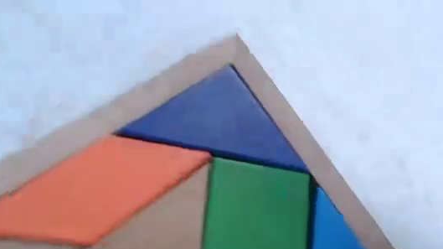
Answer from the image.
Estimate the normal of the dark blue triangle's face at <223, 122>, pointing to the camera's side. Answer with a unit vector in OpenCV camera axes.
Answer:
[0.13, -0.42, -0.90]
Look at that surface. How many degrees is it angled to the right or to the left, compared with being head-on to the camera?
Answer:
9° right
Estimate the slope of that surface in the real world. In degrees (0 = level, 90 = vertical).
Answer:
1°
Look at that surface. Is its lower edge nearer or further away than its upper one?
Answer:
nearer
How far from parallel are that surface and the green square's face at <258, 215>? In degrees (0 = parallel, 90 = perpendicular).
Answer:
2°
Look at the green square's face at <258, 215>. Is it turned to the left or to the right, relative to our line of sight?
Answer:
right
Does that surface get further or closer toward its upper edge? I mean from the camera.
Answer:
further
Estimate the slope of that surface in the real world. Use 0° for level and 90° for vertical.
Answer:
2°
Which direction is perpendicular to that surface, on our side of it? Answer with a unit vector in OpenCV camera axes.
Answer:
[0.11, -0.39, -0.91]
